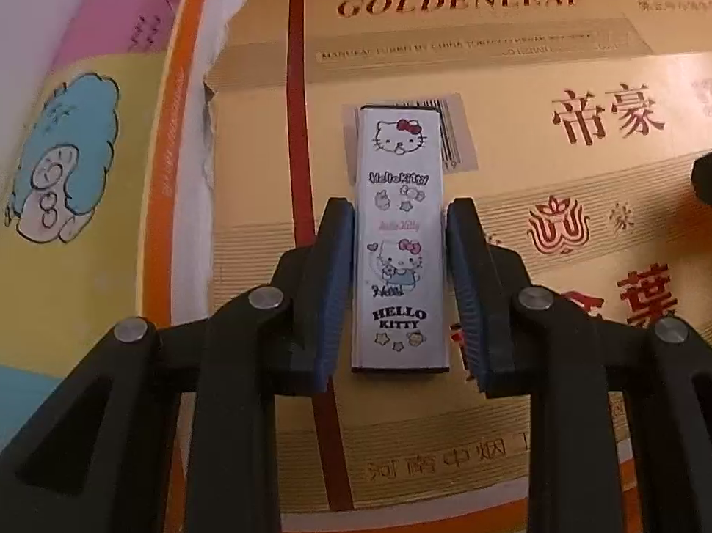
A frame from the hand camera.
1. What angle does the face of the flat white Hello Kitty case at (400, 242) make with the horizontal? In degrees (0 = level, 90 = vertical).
6 degrees
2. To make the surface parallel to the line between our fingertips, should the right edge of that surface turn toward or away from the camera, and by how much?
turn it 1 degree away from the camera
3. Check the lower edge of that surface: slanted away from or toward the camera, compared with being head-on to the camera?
toward
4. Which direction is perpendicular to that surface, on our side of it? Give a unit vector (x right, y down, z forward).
[-0.10, -0.18, -0.98]
